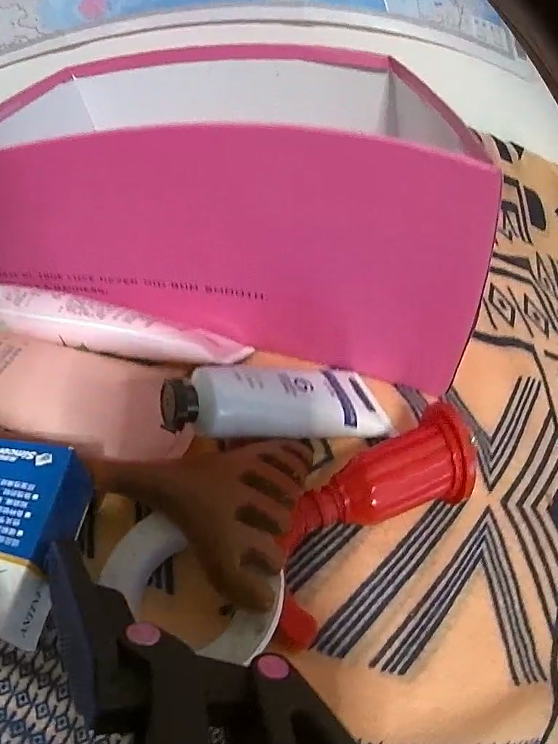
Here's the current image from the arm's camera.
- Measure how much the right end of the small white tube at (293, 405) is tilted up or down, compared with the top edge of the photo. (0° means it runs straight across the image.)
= Down by 5°.
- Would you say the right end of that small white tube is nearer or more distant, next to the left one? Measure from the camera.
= More distant.
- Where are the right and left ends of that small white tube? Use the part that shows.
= (395, 416) and (189, 397)
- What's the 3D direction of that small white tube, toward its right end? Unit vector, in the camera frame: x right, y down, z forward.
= [0.81, 0.08, 0.58]
